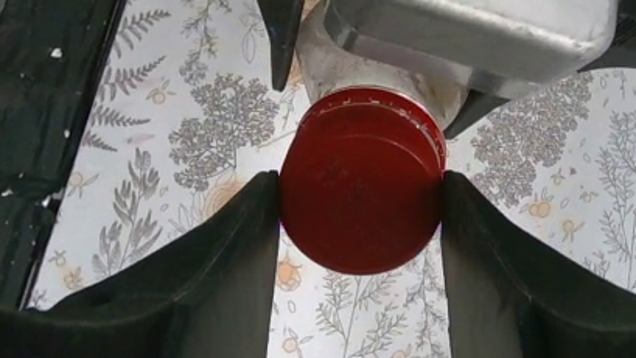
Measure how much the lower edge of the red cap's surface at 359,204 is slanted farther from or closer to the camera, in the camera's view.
27° farther
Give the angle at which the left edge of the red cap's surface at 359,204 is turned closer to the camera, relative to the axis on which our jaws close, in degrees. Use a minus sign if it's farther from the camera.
-1
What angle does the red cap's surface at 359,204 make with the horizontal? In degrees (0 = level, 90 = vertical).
24°
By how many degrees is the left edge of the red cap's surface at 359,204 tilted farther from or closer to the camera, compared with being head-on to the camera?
2° farther
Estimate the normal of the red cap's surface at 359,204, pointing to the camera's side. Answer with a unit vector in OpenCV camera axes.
x=-0.09, y=0.42, z=-0.90
